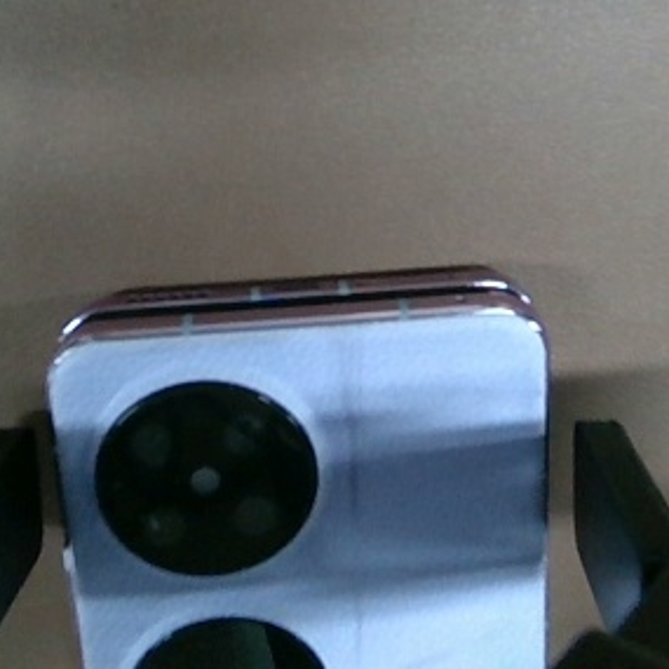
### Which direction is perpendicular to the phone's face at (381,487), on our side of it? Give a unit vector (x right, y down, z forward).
[0.05, 0.43, -0.90]

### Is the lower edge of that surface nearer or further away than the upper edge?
Further away.

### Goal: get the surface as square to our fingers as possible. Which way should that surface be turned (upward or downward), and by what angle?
Turn it upward by 5°.

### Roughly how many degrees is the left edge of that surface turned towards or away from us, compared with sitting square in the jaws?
Towards us by 4°.

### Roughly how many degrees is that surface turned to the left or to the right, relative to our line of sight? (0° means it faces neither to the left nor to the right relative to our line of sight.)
To the right by 7°.

